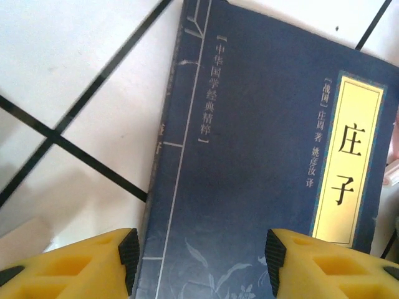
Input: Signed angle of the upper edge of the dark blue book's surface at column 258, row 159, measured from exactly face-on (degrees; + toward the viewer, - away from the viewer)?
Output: 4
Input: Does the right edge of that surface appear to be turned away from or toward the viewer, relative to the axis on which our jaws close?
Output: away from the viewer
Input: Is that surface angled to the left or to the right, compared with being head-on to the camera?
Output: to the right
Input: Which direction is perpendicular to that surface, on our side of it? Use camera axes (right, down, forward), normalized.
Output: (0.28, 0.02, -0.96)
